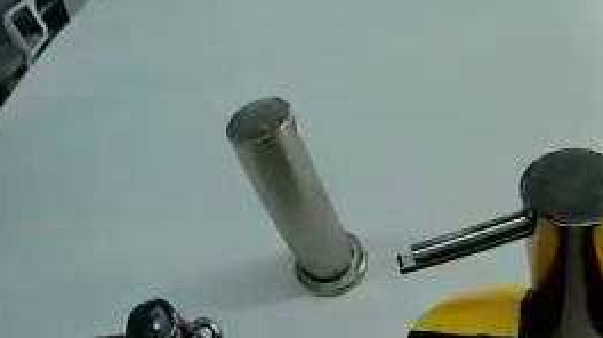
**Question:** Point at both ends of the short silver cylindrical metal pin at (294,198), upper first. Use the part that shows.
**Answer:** (251,102) and (346,290)

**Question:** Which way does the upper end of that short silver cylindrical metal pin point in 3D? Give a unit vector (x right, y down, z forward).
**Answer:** [-0.34, -0.74, -0.58]

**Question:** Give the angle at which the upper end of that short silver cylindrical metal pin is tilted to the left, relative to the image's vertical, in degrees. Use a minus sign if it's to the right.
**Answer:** 27

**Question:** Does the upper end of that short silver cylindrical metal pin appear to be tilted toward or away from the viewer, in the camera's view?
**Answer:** toward

